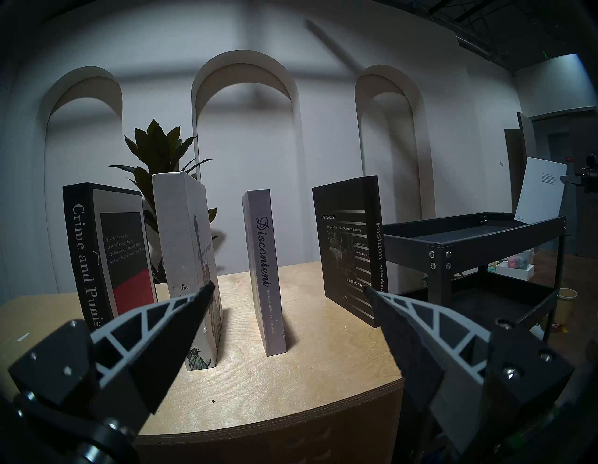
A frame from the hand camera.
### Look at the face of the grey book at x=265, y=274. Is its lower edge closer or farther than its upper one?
farther

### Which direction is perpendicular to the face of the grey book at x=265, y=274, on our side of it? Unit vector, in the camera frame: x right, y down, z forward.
[0.24, 0.10, -0.97]

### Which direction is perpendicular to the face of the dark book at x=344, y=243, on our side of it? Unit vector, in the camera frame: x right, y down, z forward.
[-0.91, 0.17, -0.37]

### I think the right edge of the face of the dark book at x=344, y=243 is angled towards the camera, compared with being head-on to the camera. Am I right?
yes

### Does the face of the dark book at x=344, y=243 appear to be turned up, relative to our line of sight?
no

